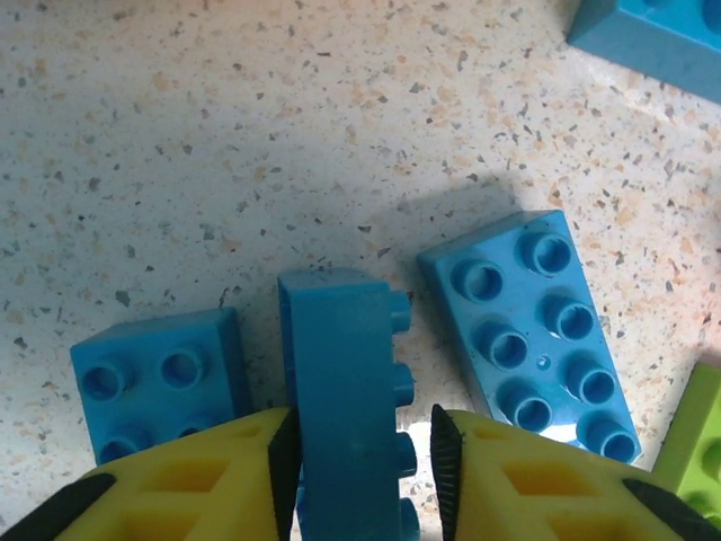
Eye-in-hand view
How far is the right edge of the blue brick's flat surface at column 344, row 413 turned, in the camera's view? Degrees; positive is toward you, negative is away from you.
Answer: -6
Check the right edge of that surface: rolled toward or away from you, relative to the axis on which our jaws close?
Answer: away from me
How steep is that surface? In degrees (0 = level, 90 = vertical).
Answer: 3 degrees
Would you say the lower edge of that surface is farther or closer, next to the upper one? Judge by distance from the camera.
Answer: farther
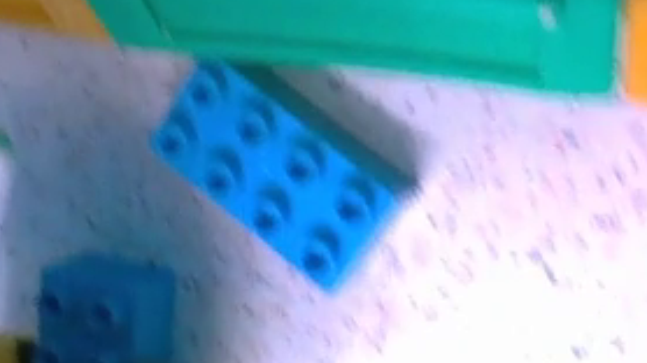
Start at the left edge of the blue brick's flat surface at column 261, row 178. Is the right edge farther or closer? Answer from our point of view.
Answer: closer
